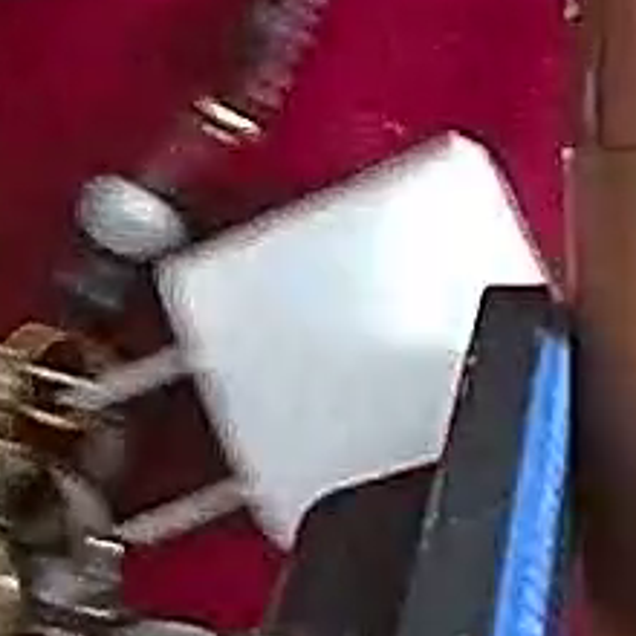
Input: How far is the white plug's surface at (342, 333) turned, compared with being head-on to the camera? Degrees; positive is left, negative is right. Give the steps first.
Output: Normal (right, down, forward): [-0.22, -0.05, -0.97]
Result: 12
